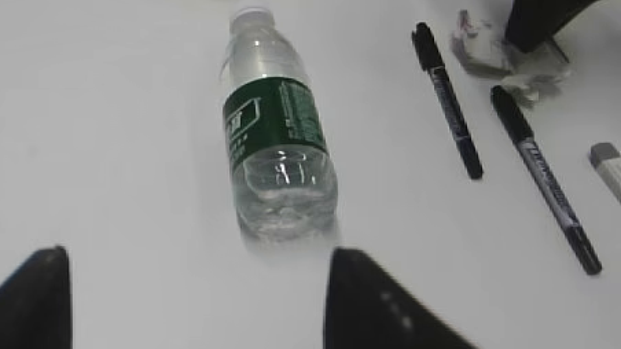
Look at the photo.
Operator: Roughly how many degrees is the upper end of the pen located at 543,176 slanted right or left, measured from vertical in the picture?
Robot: left by 29°
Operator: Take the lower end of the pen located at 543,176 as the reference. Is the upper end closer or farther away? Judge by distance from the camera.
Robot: farther away
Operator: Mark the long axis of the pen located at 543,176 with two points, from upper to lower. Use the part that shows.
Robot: 494,87 and 597,274
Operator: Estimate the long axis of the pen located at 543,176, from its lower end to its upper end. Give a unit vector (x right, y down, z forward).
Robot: (-0.21, -0.80, 0.56)
